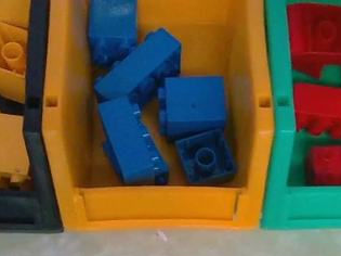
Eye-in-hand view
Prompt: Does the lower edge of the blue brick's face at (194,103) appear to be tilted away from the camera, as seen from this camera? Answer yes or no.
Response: no

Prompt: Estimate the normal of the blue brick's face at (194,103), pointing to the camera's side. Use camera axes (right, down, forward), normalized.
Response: (0.00, -0.45, -0.89)

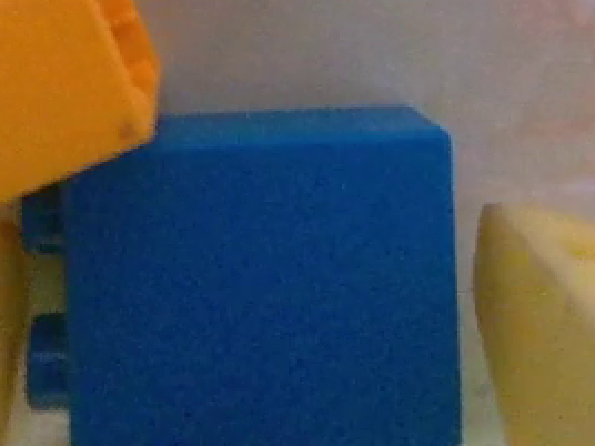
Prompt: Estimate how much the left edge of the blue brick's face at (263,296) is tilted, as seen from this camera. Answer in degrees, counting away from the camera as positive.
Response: -4

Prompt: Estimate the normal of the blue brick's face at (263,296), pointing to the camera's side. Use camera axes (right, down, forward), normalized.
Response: (0.10, 0.30, -0.95)

